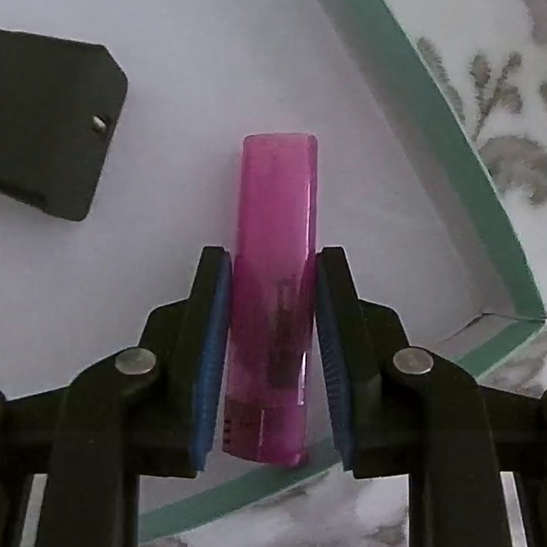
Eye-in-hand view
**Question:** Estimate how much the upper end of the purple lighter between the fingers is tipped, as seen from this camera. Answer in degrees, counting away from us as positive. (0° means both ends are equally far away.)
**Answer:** 1

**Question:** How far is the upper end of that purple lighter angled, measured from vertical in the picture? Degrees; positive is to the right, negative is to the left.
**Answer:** 3

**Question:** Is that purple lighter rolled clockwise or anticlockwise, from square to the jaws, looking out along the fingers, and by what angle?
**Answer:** clockwise by 4 deg

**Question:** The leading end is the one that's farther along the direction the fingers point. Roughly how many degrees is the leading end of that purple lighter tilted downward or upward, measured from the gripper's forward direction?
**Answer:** up by 55 deg

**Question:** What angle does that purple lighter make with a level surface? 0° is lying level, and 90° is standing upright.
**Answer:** 5 deg

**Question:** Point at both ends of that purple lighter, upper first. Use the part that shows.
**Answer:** (x=281, y=133) and (x=261, y=465)

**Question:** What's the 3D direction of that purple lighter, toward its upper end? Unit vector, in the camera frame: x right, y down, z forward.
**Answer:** (0.06, -1.00, 0.06)

